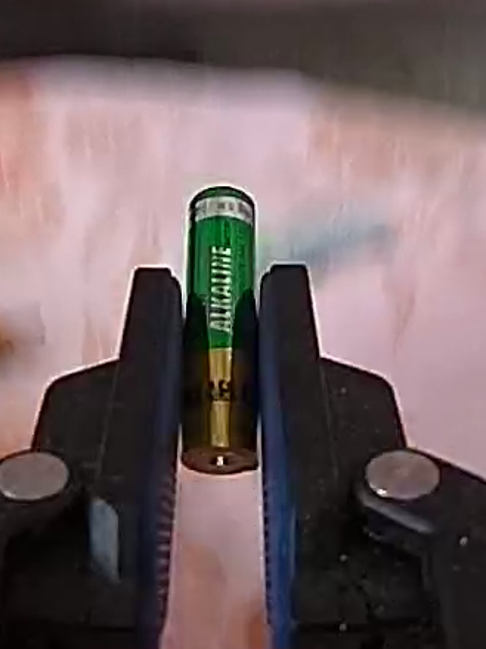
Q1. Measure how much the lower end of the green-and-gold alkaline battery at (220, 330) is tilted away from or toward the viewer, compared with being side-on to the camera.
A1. 25° toward

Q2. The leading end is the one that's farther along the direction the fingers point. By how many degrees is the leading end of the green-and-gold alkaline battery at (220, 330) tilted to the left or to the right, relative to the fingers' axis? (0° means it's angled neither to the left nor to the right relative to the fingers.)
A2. 3° right

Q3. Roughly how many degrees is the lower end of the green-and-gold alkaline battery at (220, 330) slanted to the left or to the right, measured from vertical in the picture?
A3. 2° left

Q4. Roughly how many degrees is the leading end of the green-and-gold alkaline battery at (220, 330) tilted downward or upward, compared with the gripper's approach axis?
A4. 35° up

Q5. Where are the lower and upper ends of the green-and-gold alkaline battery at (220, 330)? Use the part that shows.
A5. (214, 474) and (226, 185)

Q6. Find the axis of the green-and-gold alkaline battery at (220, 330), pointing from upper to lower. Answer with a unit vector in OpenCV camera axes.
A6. (-0.02, 0.91, -0.42)

